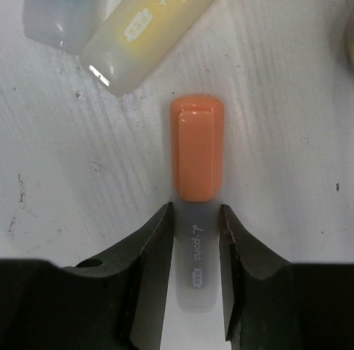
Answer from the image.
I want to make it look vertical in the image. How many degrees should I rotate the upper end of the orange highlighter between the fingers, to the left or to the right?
0 deg

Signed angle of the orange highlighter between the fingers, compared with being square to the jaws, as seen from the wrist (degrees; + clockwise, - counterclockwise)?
1

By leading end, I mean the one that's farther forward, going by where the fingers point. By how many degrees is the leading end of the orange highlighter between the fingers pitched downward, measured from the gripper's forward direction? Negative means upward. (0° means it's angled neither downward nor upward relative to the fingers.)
-64

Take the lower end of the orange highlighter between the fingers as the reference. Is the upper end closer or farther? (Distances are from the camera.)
Closer

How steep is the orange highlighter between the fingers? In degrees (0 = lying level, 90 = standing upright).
2 deg

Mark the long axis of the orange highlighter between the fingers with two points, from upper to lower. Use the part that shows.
(197, 95) and (197, 311)

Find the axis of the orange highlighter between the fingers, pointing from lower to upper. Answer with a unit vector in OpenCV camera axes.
x=-0.03, y=-0.91, z=-0.40

